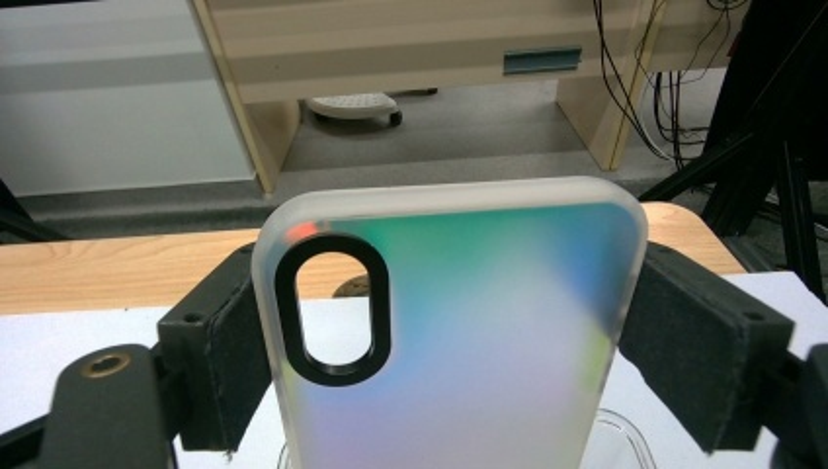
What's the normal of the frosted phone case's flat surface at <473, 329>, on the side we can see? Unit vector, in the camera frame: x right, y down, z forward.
x=0.14, y=0.44, z=-0.89
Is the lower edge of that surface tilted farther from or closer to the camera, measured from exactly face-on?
Farther.
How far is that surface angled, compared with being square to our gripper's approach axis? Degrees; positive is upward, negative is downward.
-9
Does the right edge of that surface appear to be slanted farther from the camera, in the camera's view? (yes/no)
Yes.
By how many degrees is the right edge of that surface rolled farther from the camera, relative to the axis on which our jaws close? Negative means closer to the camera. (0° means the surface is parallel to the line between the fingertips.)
8
